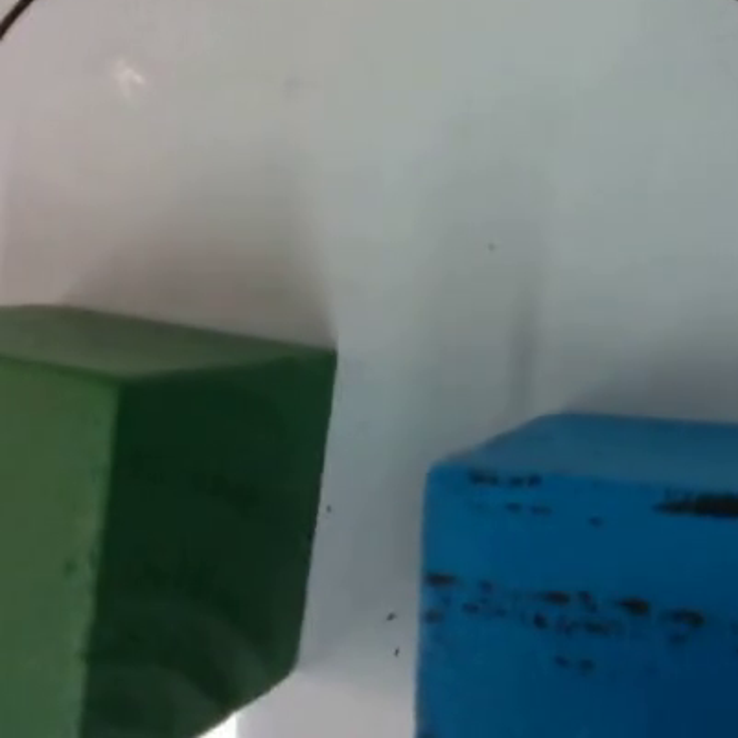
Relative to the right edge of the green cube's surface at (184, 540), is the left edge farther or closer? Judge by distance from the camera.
Closer.
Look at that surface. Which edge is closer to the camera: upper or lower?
Upper.
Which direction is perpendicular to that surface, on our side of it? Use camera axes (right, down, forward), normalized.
x=0.89, y=0.15, z=-0.44
